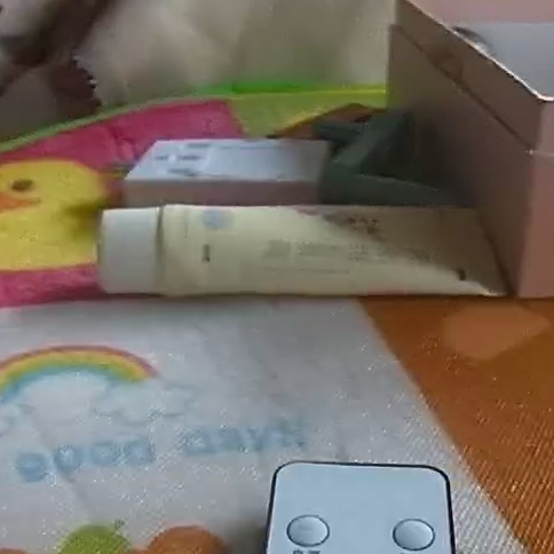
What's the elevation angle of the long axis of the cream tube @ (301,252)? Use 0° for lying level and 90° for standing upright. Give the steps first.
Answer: Ends: right (504,255); left (98,253)
Axis, left to right (right, down, forward): x=1.00, y=0.00, z=0.09
Up: x=-0.03, y=-0.88, z=-0.47
Result: 4 degrees
